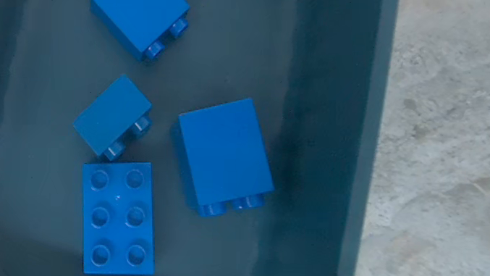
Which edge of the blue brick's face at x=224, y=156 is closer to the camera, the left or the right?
The left edge.
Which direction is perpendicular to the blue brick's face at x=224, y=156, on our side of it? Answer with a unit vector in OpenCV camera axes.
(0.23, -0.17, -0.96)
